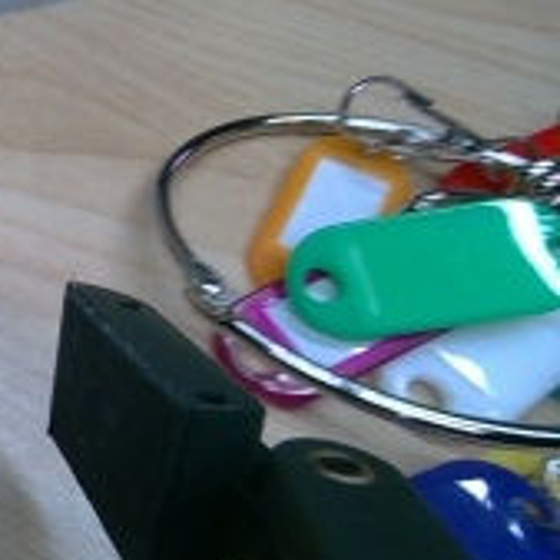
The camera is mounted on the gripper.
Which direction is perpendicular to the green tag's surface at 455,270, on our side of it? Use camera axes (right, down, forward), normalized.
x=0.36, y=-0.28, z=-0.89

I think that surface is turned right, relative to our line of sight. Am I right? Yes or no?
Yes

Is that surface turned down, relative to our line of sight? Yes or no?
No

